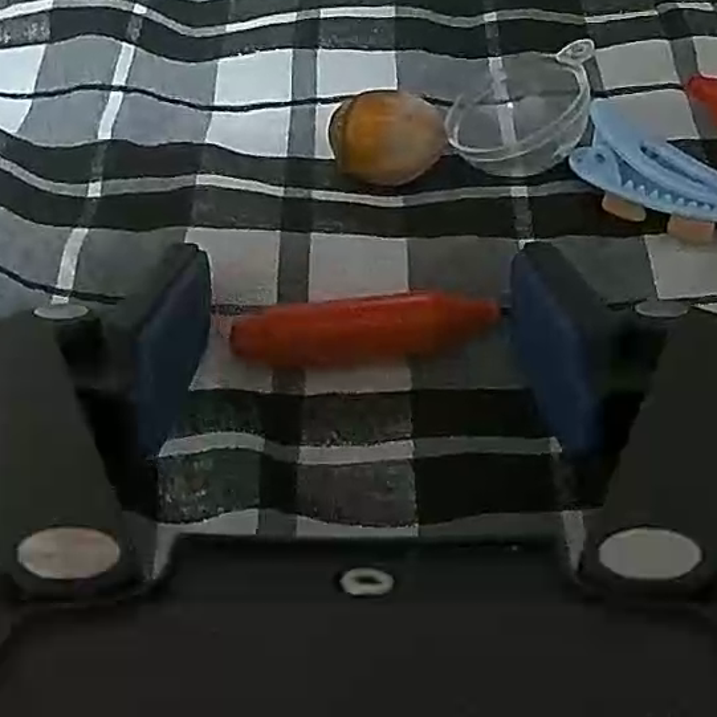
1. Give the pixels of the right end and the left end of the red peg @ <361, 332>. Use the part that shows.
<502, 316> and <220, 344>
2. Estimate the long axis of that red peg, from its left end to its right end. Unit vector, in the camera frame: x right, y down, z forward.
[0.99, -0.10, 0.10]
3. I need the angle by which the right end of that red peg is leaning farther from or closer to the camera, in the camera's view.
6 deg farther
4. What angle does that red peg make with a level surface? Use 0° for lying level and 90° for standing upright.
4 deg
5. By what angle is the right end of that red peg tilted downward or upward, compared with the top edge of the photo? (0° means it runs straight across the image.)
6 deg up
